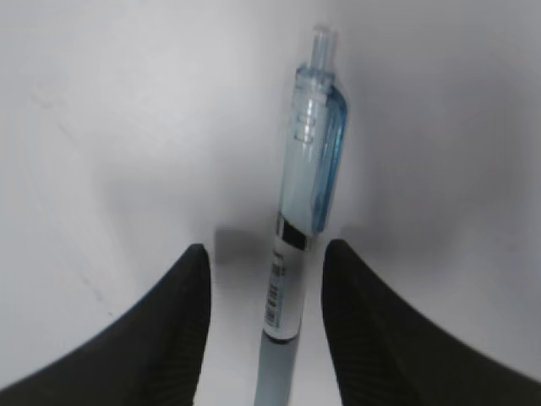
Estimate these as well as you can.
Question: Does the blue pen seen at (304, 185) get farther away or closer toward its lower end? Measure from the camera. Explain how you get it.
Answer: Ends: lower (278, 341); upper (330, 28)
Axis, upper to lower (right, down, forward): [-0.14, 0.94, 0.30]
Result: Farther away

